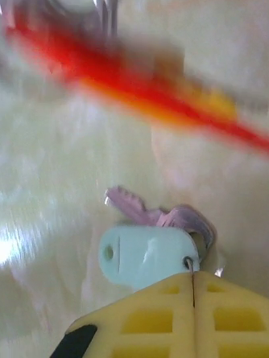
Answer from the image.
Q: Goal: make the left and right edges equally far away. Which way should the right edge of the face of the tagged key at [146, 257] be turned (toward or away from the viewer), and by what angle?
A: turn it away from the viewer by 42°
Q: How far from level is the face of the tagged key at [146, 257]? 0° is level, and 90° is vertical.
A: 4°
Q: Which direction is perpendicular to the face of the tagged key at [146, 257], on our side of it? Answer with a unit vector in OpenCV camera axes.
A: x=-0.69, y=-0.01, z=-0.72
